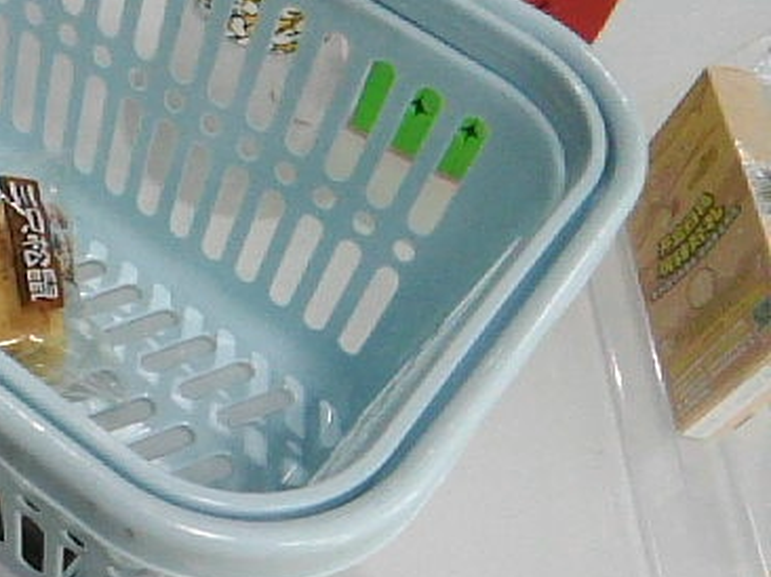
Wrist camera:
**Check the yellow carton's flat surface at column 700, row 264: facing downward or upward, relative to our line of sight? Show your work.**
Normal (right, down, forward): x=-0.94, y=-0.13, z=-0.31
Result: upward

